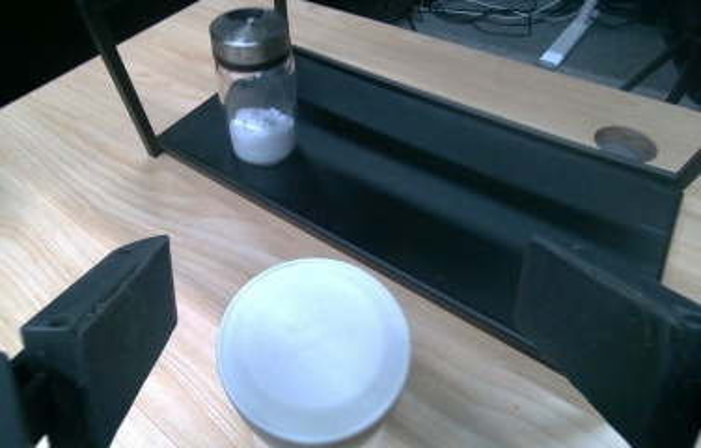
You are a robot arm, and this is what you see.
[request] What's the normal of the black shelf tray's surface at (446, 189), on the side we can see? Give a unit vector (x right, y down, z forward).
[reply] [0.05, -0.63, -0.78]
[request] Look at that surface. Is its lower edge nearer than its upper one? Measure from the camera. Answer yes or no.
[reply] yes
